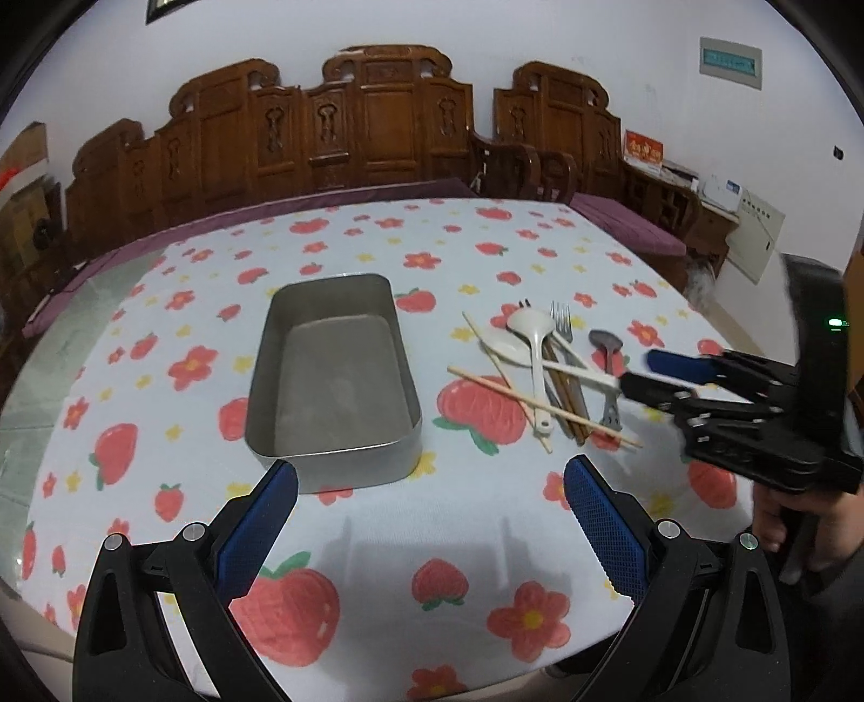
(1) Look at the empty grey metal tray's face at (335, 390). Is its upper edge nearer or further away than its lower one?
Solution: further away
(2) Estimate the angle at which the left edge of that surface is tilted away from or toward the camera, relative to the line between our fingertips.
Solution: toward the camera by 2°
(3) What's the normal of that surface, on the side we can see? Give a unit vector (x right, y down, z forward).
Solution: (0.05, -0.73, -0.68)
